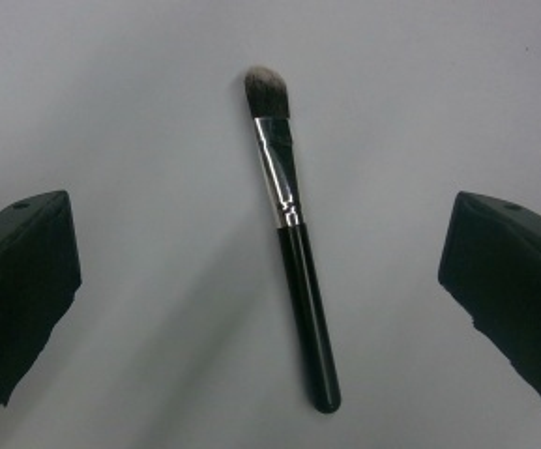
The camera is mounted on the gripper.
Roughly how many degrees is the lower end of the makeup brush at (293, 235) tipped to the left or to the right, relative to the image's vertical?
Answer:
Right by 11 degrees.
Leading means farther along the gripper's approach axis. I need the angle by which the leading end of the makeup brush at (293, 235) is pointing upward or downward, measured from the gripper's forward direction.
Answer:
Up by 67 degrees.
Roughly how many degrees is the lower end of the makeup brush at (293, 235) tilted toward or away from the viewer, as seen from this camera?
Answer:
Toward by 3 degrees.
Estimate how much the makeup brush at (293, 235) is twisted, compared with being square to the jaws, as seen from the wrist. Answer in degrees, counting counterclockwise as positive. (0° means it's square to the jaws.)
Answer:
11
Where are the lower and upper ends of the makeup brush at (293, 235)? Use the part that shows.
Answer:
(327, 413) and (259, 66)
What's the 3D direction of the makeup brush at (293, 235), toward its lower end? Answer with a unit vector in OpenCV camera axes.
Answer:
(0.19, 0.98, -0.08)
